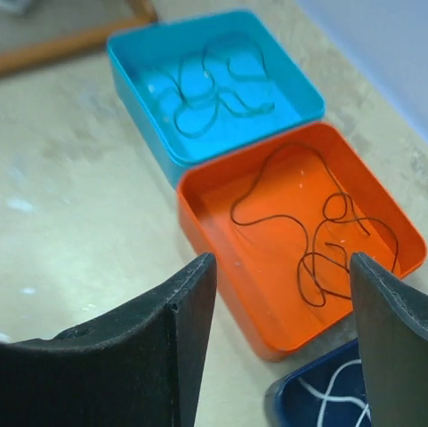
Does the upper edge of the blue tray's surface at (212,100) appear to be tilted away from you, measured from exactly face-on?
yes
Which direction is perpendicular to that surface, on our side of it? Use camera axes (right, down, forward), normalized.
[0.05, -0.46, -0.89]
